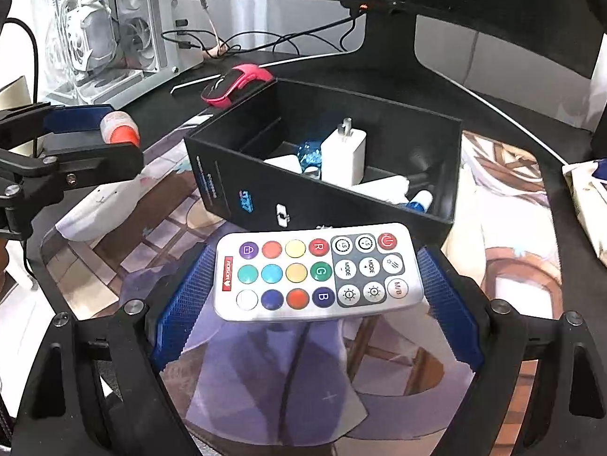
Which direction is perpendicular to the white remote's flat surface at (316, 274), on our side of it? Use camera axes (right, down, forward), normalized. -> (-0.04, -0.51, -0.86)
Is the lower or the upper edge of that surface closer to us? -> Lower.
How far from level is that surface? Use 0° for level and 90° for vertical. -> 9 degrees.
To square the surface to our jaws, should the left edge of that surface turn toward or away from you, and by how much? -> 0 degrees.
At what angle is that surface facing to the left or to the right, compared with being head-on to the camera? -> 0 degrees.
